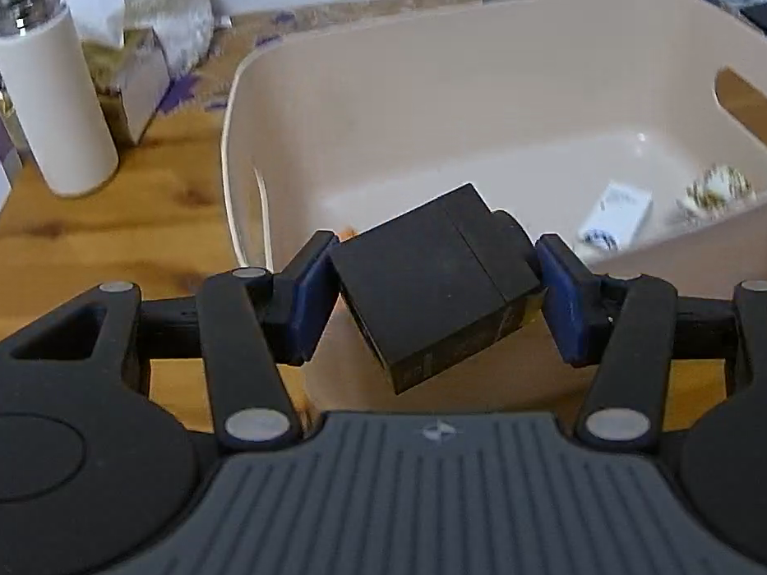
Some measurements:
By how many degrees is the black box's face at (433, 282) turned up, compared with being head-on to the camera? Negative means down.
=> 26
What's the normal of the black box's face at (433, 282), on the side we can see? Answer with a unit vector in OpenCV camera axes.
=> [-0.05, -0.44, -0.90]
